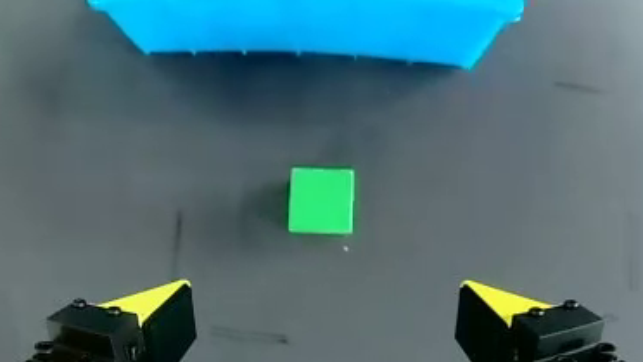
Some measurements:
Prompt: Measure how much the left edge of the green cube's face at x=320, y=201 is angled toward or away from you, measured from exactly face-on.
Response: Toward me by 1 degree

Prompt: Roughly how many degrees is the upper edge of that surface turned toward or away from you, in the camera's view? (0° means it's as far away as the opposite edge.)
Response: Away from me by 6 degrees

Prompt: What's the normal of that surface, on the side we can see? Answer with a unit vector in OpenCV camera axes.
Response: x=0.02, y=-0.17, z=-0.99

